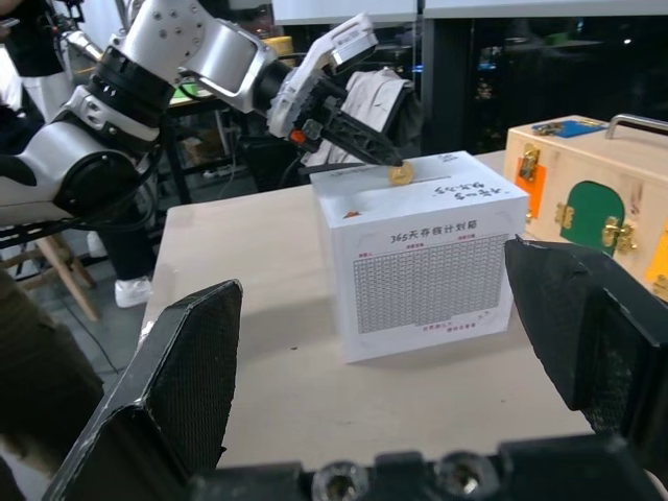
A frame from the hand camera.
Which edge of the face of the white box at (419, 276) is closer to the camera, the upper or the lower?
Upper.
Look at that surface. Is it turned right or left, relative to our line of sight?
Right.
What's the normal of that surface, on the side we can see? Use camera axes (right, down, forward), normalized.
[0.08, 0.46, -0.89]
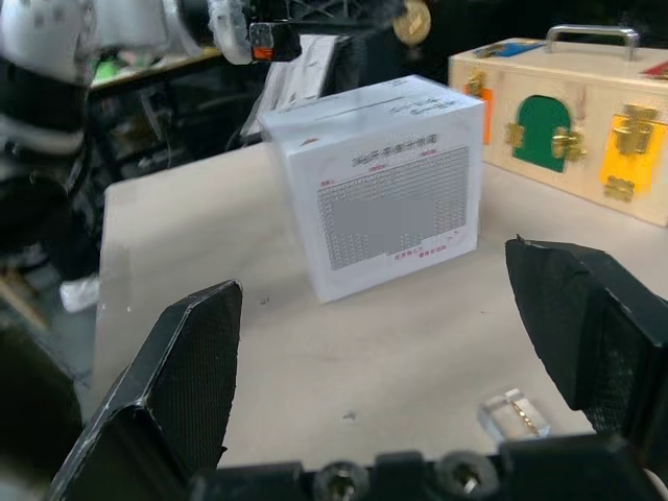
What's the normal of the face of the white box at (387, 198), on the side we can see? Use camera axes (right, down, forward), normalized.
[0.23, 0.46, -0.86]
